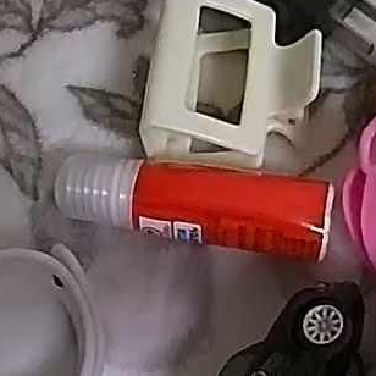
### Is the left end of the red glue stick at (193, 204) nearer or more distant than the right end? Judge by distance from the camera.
more distant

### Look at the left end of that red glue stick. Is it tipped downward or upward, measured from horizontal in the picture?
upward

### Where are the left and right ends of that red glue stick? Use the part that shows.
(54, 181) and (330, 228)

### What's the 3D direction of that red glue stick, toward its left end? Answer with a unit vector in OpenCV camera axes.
x=-0.97, y=-0.16, z=0.18

